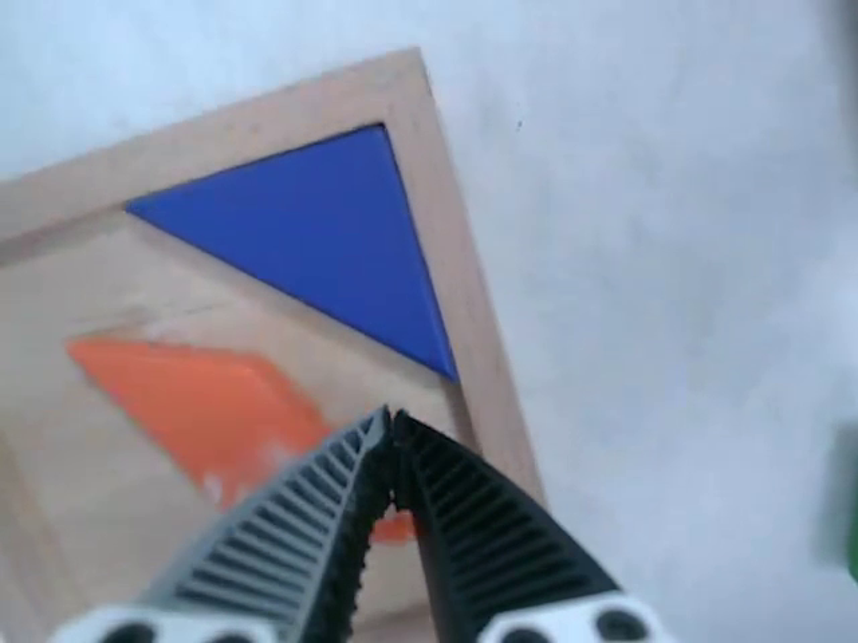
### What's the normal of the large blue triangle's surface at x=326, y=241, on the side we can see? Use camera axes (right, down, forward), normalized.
(-0.01, 0.22, -0.98)

